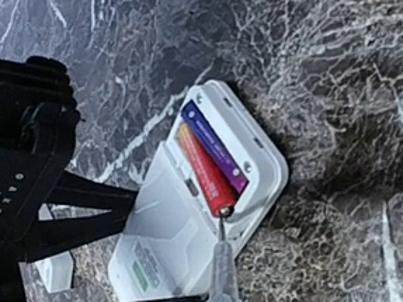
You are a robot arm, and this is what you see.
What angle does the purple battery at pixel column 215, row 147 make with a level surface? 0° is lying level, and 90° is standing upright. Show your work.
Ends: upper column 184, row 105; lower column 245, row 189
Axis, lower to upper (right, down, forward): x=-0.49, y=-0.71, z=0.50
Up: x=-0.82, y=0.07, z=-0.57
Result: 4°
